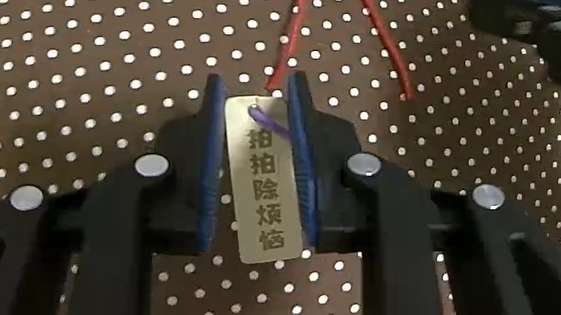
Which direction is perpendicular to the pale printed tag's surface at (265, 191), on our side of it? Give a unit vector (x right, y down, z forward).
(0.16, -0.02, -0.99)
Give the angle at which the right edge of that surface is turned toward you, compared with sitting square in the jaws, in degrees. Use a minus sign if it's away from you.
-4
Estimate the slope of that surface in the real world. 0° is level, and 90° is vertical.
5°.
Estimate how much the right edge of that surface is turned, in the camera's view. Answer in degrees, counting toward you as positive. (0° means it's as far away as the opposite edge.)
-7
